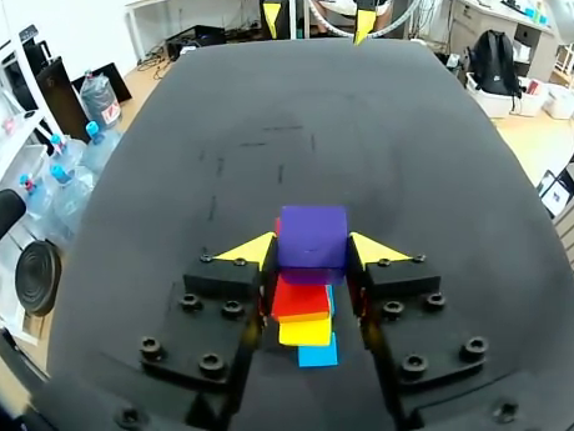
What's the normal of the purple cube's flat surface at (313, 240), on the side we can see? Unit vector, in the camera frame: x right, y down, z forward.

[-0.09, -0.46, -0.88]

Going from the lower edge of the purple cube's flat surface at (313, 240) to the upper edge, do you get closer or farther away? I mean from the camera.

Farther away

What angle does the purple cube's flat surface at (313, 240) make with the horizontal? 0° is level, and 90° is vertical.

3 degrees

